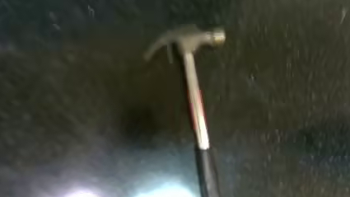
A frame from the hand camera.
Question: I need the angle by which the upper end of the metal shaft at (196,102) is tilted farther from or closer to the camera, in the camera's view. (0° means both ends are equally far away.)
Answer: 2 degrees closer to the camera

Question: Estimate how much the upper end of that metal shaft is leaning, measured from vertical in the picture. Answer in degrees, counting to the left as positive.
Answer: 10

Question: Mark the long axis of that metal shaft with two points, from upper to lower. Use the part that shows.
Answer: (187,52) and (204,149)

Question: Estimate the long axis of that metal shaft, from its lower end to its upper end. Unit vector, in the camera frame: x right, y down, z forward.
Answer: x=-0.18, y=-0.98, z=-0.01

